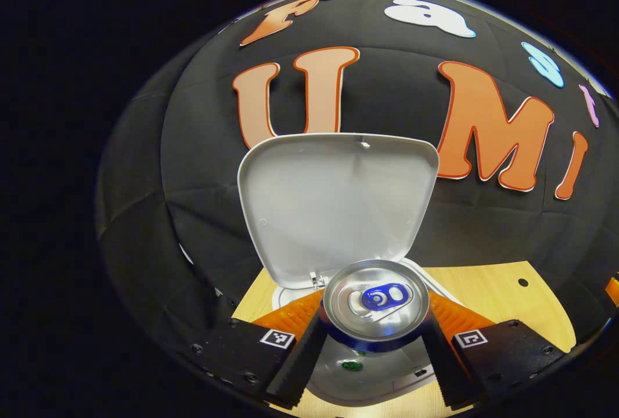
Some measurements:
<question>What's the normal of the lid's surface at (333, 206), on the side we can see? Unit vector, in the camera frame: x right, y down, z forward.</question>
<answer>(0.21, 0.51, -0.83)</answer>
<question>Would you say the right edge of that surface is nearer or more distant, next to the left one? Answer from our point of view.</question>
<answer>More distant</answer>
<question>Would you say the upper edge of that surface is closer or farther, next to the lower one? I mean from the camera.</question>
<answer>Closer</answer>
